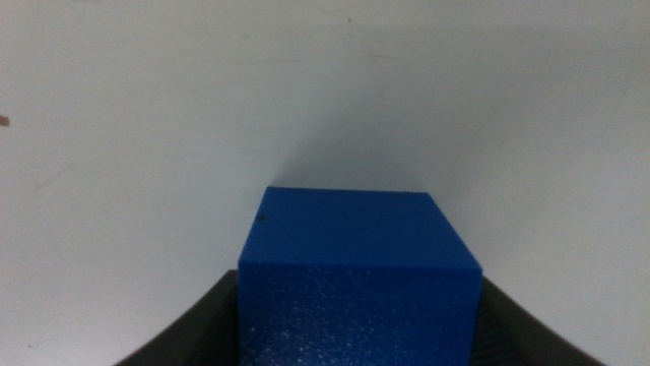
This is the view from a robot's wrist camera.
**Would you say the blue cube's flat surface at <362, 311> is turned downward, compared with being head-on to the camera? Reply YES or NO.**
YES

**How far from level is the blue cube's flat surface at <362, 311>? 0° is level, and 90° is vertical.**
2°

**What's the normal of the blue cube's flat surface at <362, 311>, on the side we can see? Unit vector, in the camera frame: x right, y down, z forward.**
x=0.05, y=0.25, z=-0.97

